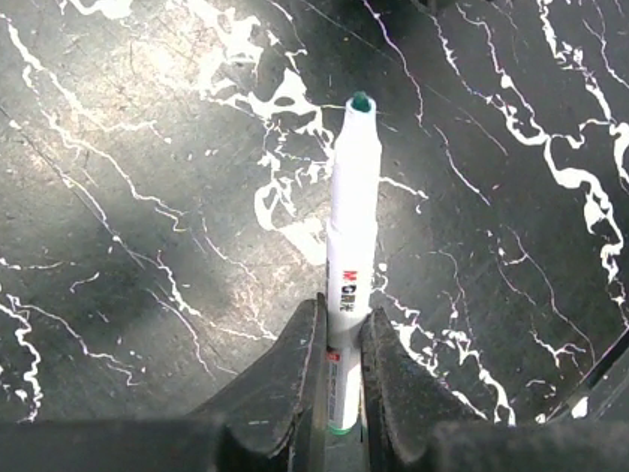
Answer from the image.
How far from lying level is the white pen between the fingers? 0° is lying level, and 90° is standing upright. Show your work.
Ends: lower (x=340, y=433); upper (x=361, y=93)
Axis, upper to lower (right, down, forward): (0.00, 0.72, 0.69)
Up: (0.32, 0.07, -0.94)
Result: 37°
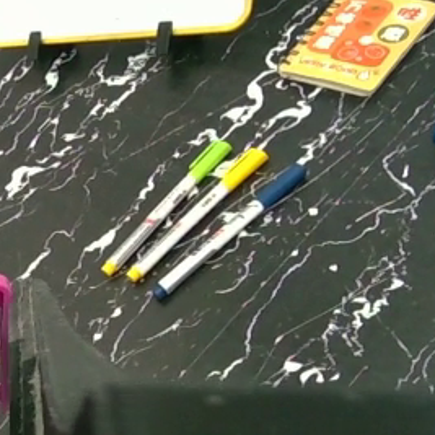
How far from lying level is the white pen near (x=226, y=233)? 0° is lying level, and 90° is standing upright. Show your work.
Ends: right (x=304, y=167); left (x=153, y=296)
Axis, left to right (right, down, forward): (0.71, -0.63, 0.32)
Up: (-0.21, -0.61, -0.77)
Result: 1°
